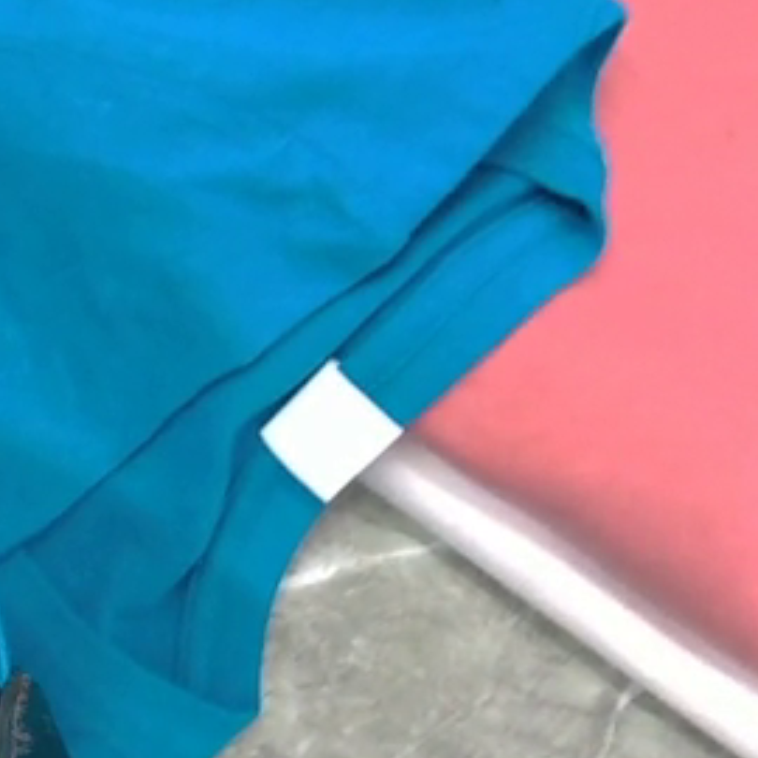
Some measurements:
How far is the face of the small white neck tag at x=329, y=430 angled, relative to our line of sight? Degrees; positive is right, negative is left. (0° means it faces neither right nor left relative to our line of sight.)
-10
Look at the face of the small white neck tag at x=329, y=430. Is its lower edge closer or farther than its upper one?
Farther.
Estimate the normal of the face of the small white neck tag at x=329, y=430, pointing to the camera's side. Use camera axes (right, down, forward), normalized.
(-0.12, 0.29, -0.95)
